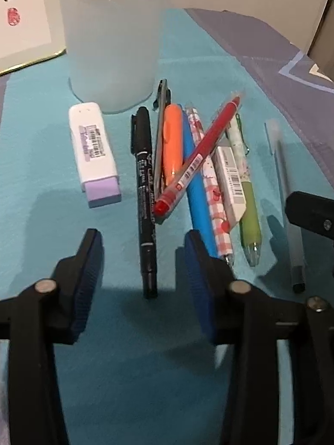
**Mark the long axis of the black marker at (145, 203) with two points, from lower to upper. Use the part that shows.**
(150, 298) and (140, 107)

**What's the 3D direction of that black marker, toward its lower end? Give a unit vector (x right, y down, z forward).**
(0.08, 0.92, -0.38)

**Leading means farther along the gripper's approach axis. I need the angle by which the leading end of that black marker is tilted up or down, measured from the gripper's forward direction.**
41 deg up

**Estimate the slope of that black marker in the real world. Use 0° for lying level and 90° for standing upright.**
3 deg

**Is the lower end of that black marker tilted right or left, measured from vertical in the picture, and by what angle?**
3 deg right

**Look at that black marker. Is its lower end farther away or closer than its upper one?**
closer

